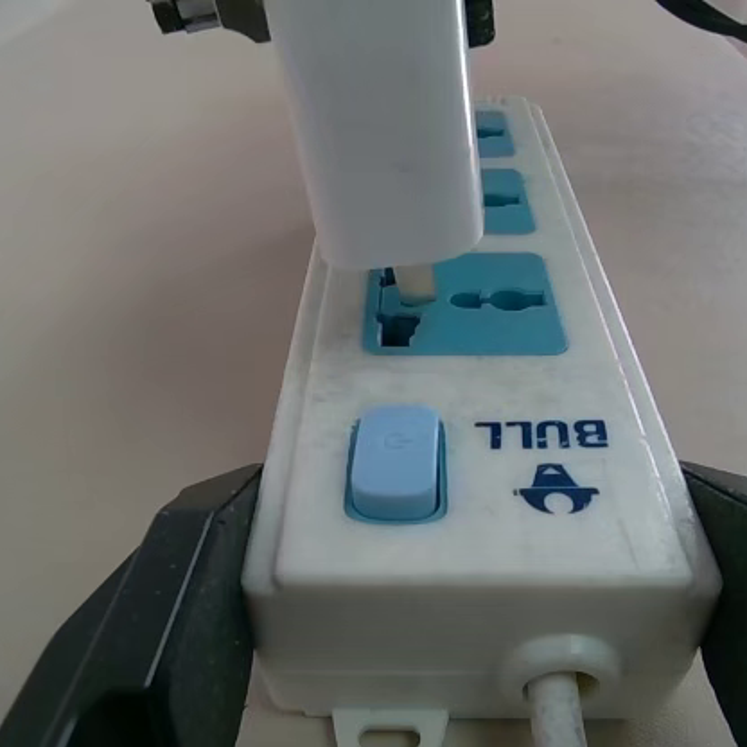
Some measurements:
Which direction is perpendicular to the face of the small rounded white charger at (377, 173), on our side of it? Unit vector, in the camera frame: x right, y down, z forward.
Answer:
(0.05, 0.80, -0.60)
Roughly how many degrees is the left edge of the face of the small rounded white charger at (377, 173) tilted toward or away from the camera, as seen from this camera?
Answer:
4° toward
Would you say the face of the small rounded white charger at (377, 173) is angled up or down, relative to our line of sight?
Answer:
down
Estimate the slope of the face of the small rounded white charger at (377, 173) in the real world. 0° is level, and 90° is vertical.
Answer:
75°
